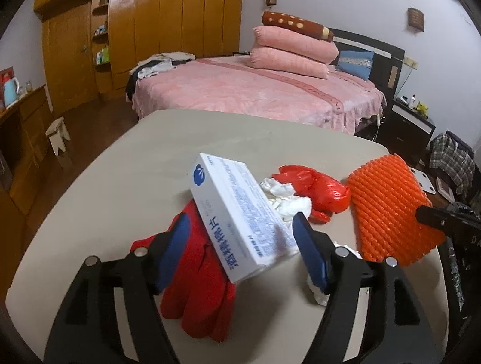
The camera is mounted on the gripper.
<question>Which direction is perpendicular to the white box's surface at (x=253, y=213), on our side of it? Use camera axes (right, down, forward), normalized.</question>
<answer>[0.52, -0.71, -0.48]</answer>
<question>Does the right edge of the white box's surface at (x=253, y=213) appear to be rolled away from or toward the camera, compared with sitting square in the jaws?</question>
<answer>away from the camera</answer>
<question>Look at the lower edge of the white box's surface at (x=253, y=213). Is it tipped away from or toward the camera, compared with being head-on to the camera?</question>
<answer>toward the camera</answer>
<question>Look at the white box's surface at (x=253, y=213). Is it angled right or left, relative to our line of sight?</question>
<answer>right</answer>
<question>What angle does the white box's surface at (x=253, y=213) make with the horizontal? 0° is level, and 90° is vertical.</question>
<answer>29 degrees</answer>
